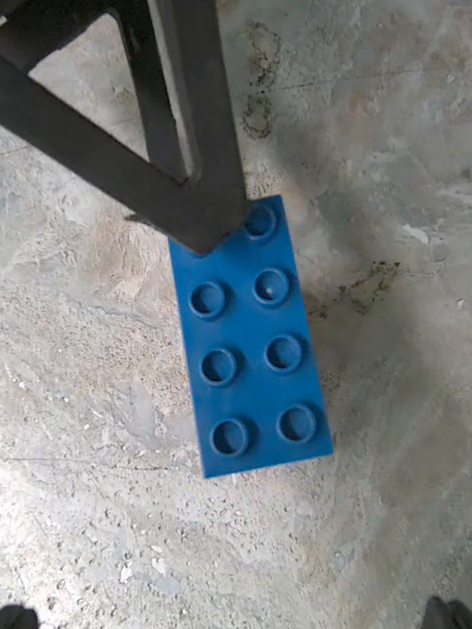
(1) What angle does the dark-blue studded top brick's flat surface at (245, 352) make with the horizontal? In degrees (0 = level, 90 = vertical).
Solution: 6°
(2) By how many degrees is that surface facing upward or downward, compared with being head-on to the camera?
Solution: Up by 5°
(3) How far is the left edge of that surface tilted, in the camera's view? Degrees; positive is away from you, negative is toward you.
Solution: -3
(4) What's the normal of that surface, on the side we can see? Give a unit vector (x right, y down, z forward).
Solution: [0.04, -0.15, -0.99]
